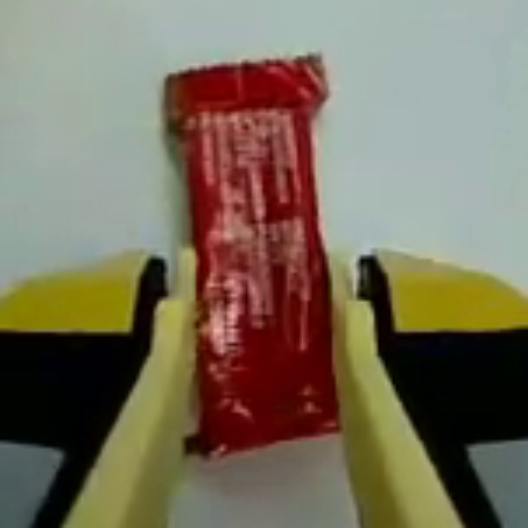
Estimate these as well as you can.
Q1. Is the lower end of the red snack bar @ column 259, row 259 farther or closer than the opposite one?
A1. Closer

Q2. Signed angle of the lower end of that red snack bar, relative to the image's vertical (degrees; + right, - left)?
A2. 5

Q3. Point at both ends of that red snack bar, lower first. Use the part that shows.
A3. column 277, row 452 and column 243, row 63

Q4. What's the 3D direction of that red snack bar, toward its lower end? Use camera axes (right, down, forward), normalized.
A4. (0.08, 0.96, -0.27)

